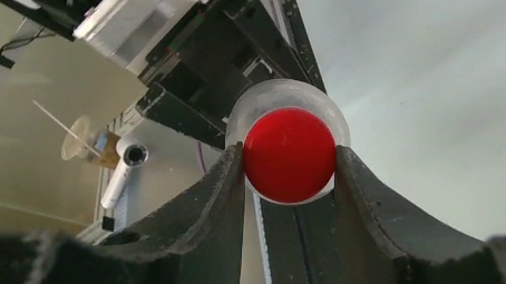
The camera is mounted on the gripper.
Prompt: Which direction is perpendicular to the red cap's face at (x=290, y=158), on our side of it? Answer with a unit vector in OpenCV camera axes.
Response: [-0.07, 0.04, -1.00]

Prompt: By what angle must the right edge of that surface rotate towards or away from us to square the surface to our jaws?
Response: turn it towards us by 2 degrees

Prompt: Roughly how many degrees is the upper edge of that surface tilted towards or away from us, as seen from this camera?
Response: towards by 5 degrees

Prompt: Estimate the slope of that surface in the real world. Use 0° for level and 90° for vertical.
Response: 49 degrees

